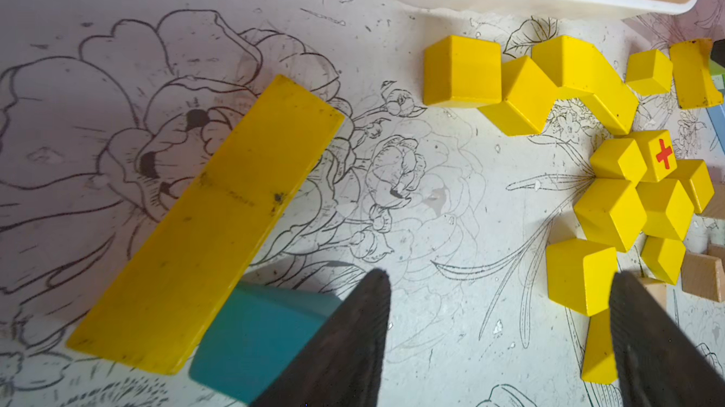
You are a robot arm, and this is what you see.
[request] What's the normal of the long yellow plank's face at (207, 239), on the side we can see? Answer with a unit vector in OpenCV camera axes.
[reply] (0.23, 0.09, -0.97)
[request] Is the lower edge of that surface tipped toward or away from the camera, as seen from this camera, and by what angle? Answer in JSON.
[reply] {"direction": "away", "degrees": 8}
